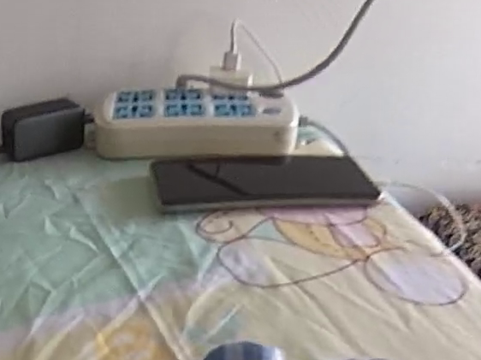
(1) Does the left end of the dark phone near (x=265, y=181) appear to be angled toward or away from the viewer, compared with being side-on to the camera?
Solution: toward
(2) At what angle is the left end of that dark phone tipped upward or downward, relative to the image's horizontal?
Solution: down by 1 degree
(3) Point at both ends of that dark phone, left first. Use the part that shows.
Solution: (x=151, y=187) and (x=381, y=182)
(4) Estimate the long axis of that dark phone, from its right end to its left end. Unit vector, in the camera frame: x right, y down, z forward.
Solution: x=-0.98, y=0.02, z=-0.22
